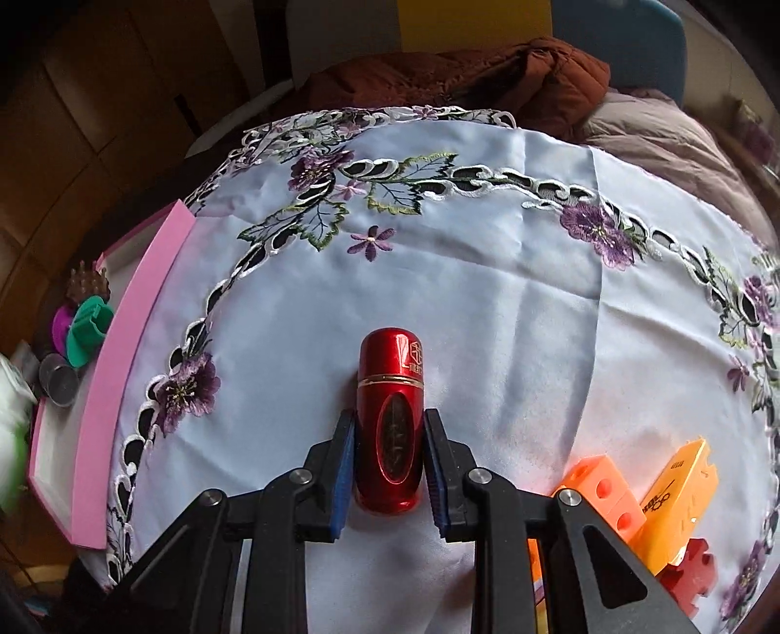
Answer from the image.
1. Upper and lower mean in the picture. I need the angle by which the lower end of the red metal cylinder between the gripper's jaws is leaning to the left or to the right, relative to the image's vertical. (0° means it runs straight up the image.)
5 deg to the left
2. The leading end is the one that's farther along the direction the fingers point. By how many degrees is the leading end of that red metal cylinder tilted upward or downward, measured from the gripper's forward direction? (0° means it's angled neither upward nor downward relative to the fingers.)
53 deg upward
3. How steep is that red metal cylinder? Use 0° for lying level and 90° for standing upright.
3 deg
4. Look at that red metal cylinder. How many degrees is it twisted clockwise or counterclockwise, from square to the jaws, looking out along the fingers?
6 deg clockwise
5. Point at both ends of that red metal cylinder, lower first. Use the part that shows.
[381, 513] and [396, 327]
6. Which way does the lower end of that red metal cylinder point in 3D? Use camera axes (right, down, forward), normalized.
[-0.08, 0.89, -0.45]
